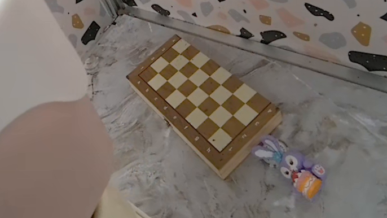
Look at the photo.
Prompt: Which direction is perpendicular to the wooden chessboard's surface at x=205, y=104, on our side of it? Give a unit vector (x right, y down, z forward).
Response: x=-0.24, y=-0.55, z=-0.80

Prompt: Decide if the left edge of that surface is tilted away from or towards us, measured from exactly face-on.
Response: Away

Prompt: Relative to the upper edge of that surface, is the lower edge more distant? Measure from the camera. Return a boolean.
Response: False

